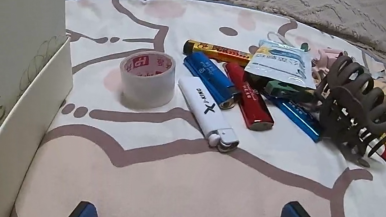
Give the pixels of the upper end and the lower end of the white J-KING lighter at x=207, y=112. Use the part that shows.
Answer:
x=186, y=73 and x=228, y=151
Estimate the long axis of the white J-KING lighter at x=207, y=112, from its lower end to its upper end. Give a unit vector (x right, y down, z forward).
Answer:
(-0.32, -0.66, 0.68)
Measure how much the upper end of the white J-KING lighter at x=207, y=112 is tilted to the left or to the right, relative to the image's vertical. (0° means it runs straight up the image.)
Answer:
28° left
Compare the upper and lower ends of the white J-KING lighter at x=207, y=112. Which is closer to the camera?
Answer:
lower
